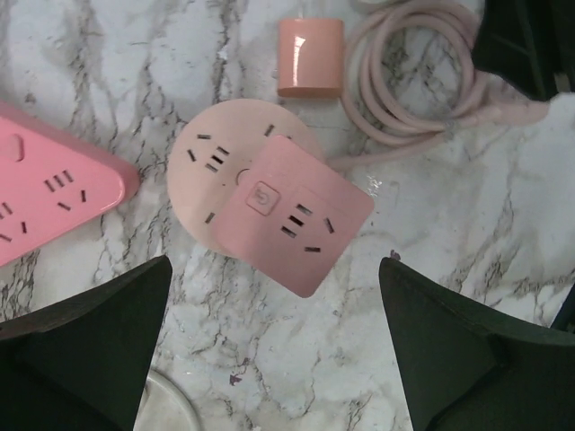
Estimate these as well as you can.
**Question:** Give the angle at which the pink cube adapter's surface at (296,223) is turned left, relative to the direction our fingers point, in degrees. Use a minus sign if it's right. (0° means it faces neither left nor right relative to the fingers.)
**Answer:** -4

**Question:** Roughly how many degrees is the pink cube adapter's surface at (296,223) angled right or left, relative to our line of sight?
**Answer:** Right by 4 degrees

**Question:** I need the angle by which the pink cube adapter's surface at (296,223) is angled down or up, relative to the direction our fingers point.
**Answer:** Up by 43 degrees

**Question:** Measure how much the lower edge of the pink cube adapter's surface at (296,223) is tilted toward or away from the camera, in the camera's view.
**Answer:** Away by 8 degrees

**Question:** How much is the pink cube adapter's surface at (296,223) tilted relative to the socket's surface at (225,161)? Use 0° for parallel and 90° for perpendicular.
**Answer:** 1 degree

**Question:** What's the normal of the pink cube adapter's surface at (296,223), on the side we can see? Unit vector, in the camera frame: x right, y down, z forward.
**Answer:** [0.05, 0.11, -0.99]

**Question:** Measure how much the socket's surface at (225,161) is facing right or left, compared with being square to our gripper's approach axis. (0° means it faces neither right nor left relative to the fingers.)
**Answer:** Right by 2 degrees

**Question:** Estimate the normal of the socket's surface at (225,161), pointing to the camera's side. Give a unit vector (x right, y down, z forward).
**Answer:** [0.02, 0.11, -0.99]

